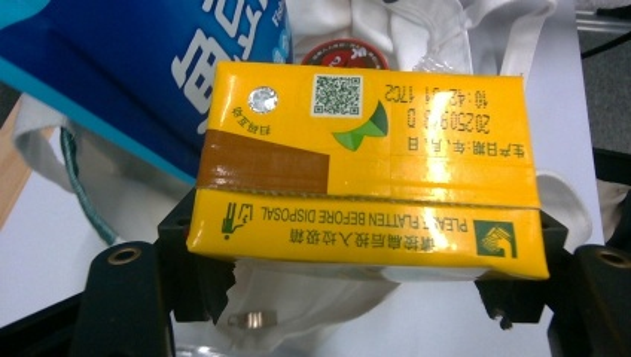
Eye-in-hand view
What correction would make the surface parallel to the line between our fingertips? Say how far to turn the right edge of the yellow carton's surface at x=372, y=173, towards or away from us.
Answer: Turn it away from us by 1°
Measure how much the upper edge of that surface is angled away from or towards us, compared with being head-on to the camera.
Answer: Away from us by 17°
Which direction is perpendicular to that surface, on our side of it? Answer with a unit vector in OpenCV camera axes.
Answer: (-0.02, -0.28, -0.96)
